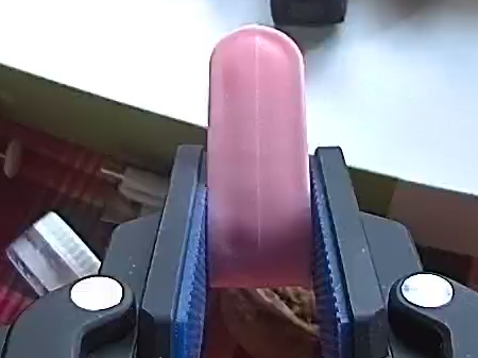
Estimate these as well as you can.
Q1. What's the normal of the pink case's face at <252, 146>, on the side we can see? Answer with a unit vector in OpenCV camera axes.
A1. [-0.12, -0.18, -0.98]

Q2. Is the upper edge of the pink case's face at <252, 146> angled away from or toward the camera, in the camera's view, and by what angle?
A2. 13° away

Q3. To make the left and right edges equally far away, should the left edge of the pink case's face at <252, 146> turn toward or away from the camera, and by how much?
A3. turn it 6° toward the camera

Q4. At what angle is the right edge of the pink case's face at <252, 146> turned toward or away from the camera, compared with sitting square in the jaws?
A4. 6° toward

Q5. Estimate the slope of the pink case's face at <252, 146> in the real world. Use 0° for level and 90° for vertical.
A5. 19°

